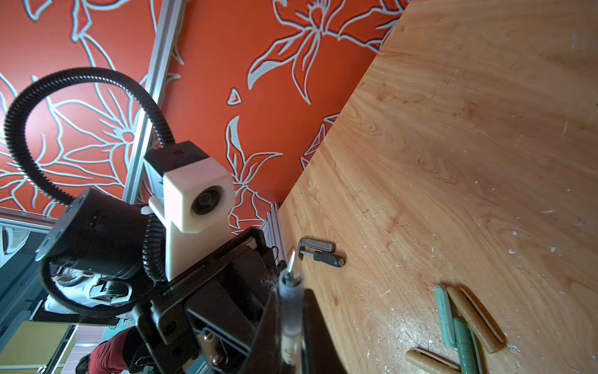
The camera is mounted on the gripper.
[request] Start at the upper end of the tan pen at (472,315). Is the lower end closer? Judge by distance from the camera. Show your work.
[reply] Ends: lower (498,350); upper (451,285)
Axis, upper to lower (right, down, forward): x=0.18, y=0.64, z=-0.74
Result: Yes.
